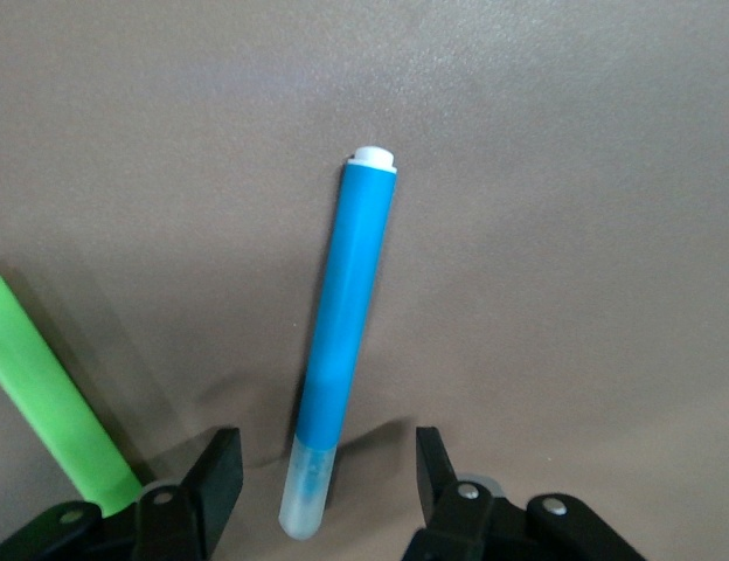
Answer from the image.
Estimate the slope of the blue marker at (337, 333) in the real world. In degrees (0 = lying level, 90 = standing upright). 1°.
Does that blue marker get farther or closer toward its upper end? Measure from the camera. Closer.
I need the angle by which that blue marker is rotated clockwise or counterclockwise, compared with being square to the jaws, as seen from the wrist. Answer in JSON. {"direction": "CW", "degrees": 12}
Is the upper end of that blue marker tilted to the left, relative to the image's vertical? No.
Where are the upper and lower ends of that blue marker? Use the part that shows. (374, 147) and (296, 538)
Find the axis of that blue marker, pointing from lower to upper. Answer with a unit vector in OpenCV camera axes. x=0.20, y=-0.96, z=-0.18
